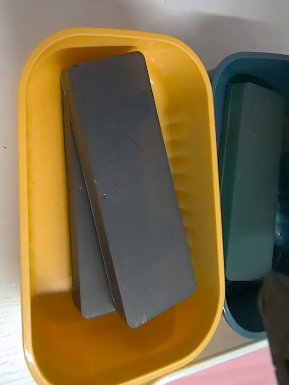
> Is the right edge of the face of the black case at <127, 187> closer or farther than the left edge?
Farther
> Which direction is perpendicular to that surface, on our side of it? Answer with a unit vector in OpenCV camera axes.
[0.46, 0.12, -0.88]
